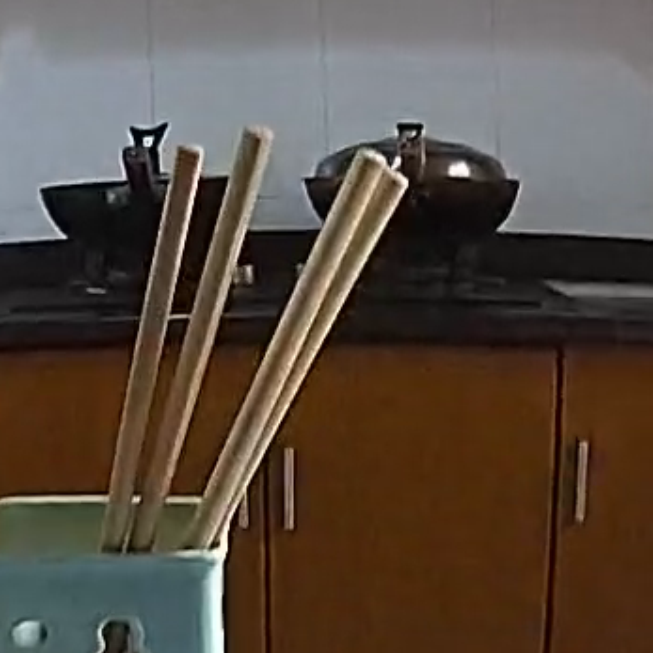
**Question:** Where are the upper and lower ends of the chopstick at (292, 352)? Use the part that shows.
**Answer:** (386, 161) and (200, 545)

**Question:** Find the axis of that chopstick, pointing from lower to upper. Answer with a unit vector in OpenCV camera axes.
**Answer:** x=0.43, y=-0.88, z=-0.21

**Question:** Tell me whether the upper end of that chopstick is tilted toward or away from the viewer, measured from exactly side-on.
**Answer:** Toward

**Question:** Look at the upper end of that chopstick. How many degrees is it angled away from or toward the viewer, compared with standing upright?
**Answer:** Toward by 10°

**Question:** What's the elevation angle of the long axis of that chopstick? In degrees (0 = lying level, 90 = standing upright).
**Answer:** 63°

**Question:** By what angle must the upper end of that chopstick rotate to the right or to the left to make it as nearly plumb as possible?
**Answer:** Turn it left by 25°

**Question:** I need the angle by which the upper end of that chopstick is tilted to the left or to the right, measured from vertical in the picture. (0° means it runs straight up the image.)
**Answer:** Right by 26°

